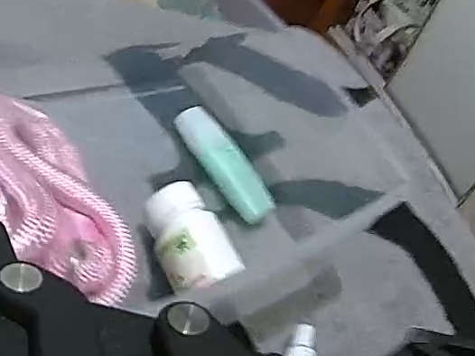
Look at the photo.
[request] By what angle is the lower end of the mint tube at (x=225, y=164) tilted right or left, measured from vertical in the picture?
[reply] 35 degrees right
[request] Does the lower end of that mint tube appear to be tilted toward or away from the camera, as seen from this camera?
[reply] toward
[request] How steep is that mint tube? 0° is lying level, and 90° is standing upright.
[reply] 2 degrees
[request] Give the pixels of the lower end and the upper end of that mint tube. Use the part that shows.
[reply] (x=263, y=221) and (x=184, y=108)
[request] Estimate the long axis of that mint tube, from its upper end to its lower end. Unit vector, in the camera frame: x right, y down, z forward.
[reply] x=0.59, y=0.77, z=-0.25
